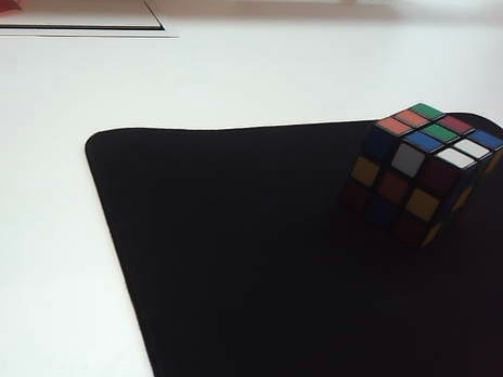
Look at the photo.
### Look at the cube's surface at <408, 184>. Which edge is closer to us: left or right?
right

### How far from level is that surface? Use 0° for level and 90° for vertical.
89 degrees

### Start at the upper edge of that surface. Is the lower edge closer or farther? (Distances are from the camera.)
farther

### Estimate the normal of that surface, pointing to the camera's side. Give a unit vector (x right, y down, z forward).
x=-0.65, y=0.30, z=-0.70

